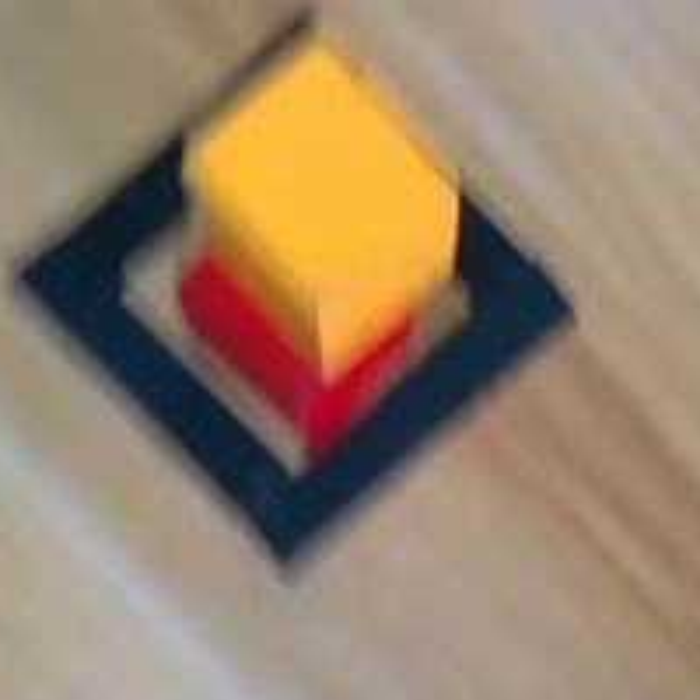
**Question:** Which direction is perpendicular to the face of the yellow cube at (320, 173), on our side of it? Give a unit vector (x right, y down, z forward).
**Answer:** [-0.01, -0.32, -0.95]

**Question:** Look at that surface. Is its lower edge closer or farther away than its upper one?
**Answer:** Closer

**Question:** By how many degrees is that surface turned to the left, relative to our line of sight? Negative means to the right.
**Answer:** 1

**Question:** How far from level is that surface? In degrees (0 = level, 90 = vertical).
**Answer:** 1°

